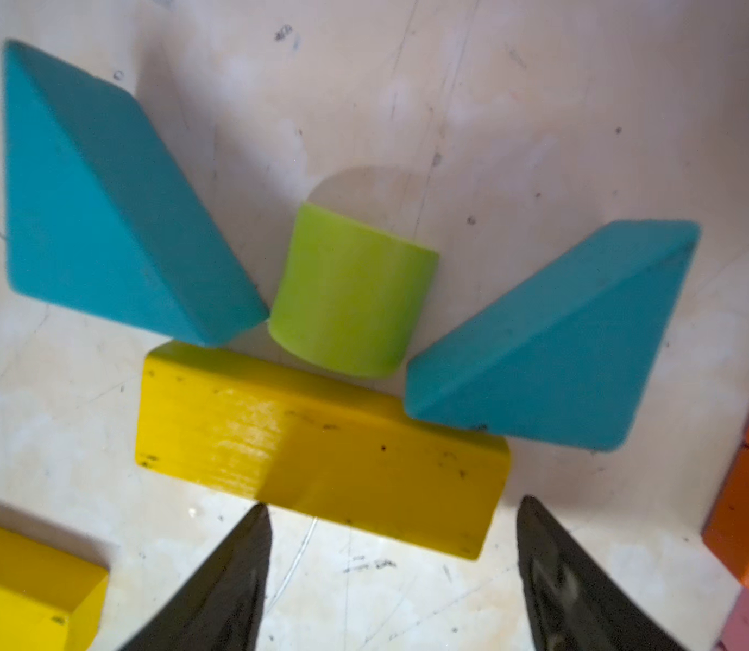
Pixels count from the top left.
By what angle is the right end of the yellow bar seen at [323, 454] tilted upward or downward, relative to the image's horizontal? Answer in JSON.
{"direction": "down", "degrees": 18}
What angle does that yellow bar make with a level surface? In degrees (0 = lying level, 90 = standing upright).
1°
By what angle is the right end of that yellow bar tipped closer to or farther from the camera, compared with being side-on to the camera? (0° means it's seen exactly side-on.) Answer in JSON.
{"direction": "closer", "degrees": 6}
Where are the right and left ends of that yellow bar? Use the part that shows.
[503, 512] and [129, 391]
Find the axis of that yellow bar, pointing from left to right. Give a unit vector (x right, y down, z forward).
x=0.96, y=0.29, z=-0.05
